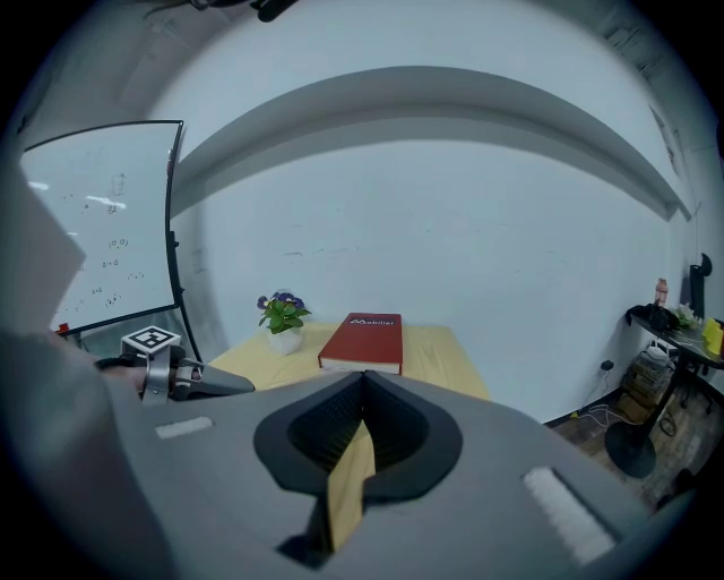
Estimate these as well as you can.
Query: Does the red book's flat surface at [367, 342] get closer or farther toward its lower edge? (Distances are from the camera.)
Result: closer
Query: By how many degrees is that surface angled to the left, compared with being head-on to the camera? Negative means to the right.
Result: 3
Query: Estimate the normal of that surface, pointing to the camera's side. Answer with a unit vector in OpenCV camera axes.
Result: x=-0.04, y=-0.97, z=-0.25
